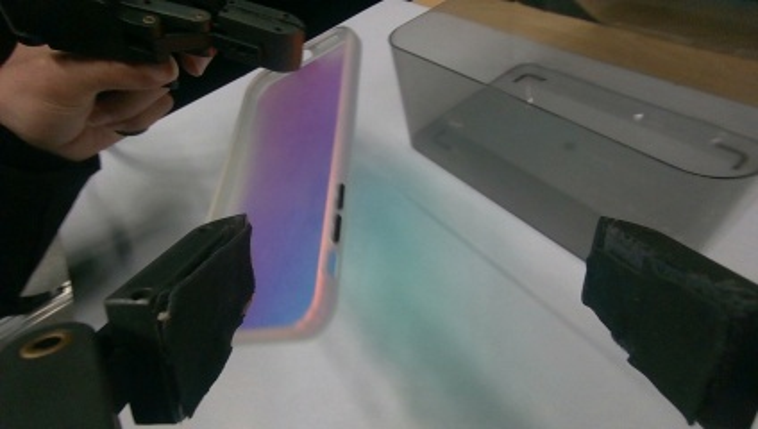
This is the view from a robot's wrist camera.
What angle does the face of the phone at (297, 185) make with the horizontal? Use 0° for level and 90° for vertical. 23 deg
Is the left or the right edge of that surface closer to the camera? the right edge
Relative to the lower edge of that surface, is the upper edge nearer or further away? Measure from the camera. further away
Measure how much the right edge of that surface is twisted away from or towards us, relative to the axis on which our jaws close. 35 deg towards us
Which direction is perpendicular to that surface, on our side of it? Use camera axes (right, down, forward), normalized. (-0.56, -0.44, -0.70)
